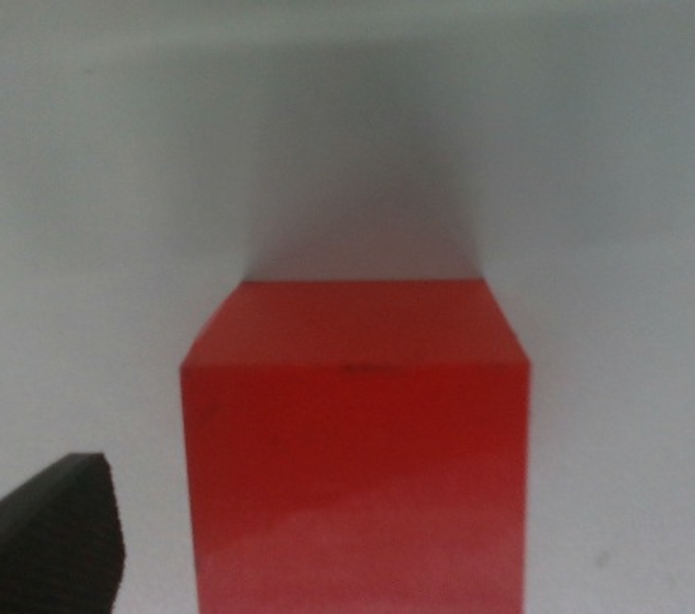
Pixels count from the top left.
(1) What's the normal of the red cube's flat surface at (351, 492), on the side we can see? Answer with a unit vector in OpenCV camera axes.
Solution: x=-0.02, y=0.25, z=-0.97
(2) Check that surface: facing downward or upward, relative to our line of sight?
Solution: down
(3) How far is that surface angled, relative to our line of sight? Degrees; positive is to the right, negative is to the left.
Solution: -1
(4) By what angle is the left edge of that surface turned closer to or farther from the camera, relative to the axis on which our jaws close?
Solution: 1 degree closer
